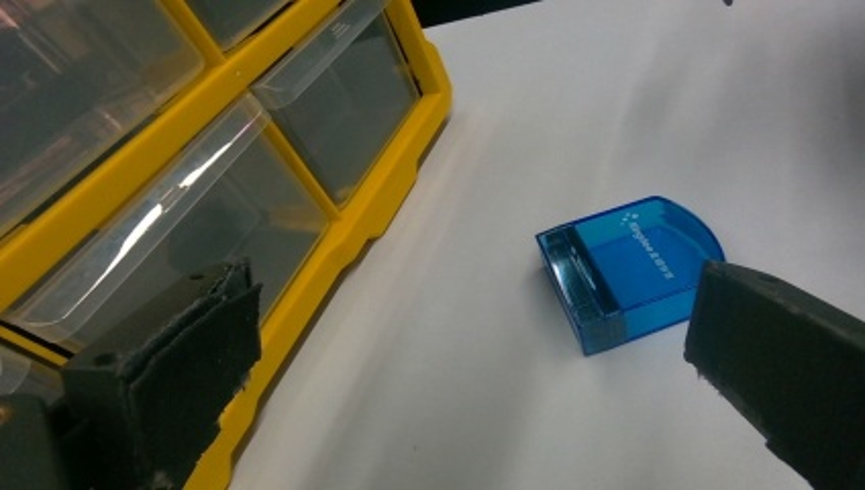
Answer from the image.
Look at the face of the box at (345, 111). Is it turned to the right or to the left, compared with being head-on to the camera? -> right
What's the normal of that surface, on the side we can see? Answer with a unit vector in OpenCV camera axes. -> [0.84, 0.06, -0.54]
